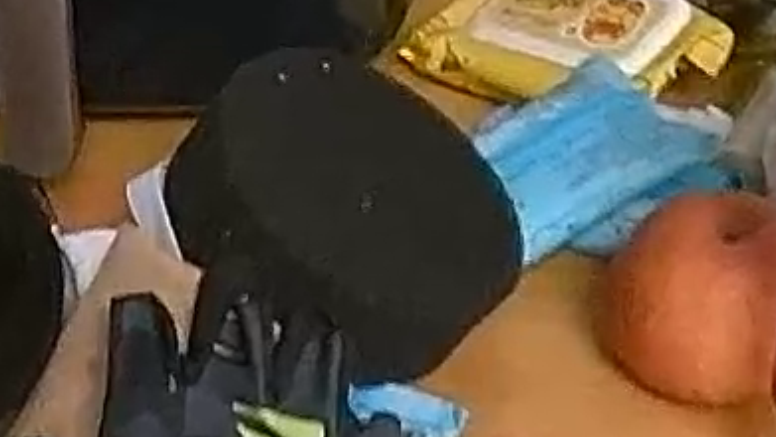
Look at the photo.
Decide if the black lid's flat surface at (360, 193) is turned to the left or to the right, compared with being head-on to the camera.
to the right
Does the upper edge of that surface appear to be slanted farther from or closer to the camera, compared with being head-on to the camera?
farther from the camera
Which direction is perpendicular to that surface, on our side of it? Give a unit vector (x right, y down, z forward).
(0.51, -0.61, -0.61)
